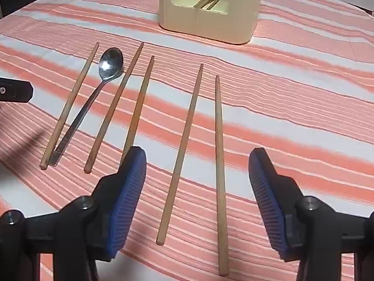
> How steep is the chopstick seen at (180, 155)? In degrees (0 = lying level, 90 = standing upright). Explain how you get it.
Ends: upper (202, 64); lower (159, 245)
Axis, lower to upper (right, down, forward): [0.17, -0.75, 0.64]
Up: [0.03, -0.64, -0.77]
Result: 0°
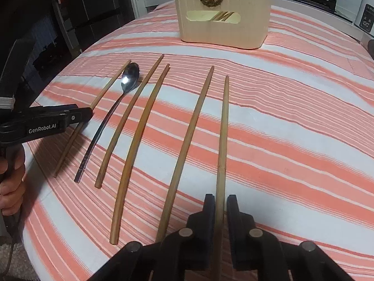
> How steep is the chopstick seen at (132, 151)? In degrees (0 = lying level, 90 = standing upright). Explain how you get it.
Ends: lower (113, 244); upper (168, 63)
Axis, upper to lower (right, down, forward): [-0.14, 0.83, -0.55]
Up: [-0.18, -0.55, -0.81]
Result: 1°
